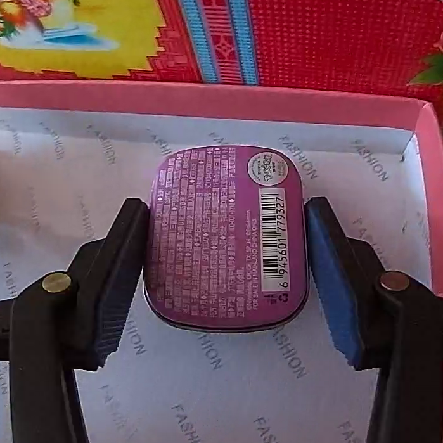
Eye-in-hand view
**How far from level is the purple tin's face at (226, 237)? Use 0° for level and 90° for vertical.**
5°

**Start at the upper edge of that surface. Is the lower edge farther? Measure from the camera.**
No

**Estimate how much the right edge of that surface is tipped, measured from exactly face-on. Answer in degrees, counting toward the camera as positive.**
4

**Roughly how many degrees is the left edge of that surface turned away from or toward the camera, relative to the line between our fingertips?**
Away from the camera by 3°

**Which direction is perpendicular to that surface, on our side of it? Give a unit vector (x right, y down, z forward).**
[-0.07, -0.36, -0.93]

